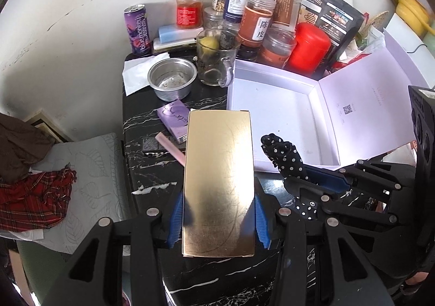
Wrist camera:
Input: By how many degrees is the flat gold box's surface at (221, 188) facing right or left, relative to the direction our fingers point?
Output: Right by 3 deg
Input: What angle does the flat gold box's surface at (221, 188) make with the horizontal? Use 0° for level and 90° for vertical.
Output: 7 deg
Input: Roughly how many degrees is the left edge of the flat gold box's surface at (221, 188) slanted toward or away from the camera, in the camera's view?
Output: Toward by 5 deg
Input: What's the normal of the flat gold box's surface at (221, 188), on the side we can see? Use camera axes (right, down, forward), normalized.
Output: x=0.06, y=-0.23, z=-0.97
